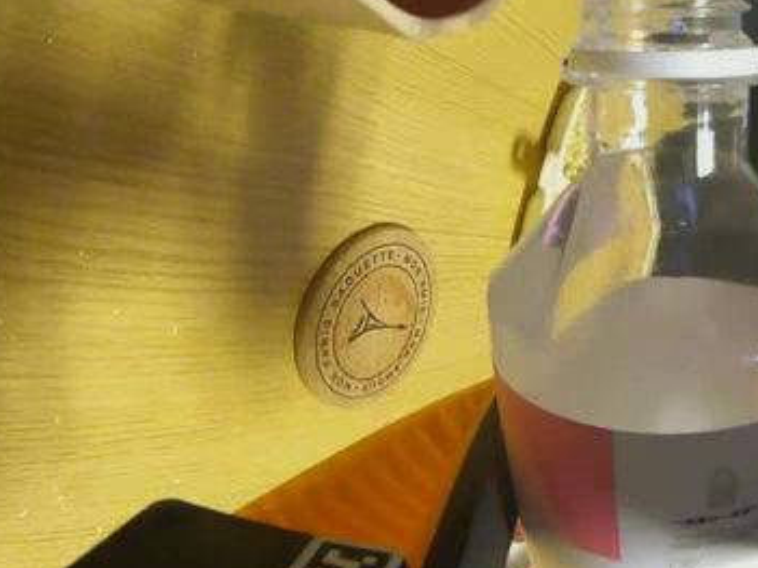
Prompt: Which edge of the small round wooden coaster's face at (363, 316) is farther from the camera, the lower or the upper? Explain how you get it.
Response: Normal (right, down, forward): x=0.78, y=0.25, z=-0.57
Result: Lower.

